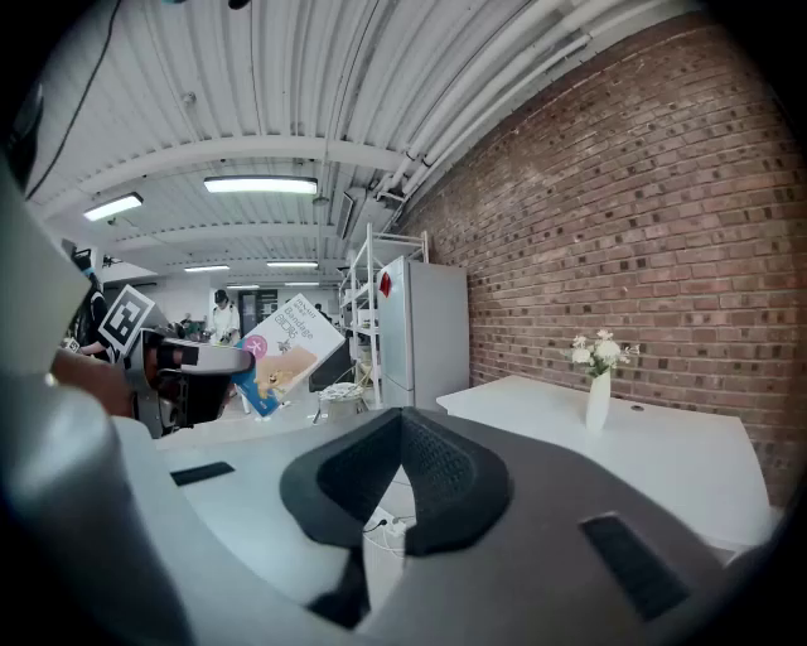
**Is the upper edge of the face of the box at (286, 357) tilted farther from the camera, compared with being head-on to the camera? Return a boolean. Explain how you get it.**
Normal (right, down, forward): [0.36, -0.34, -0.87]
Result: True

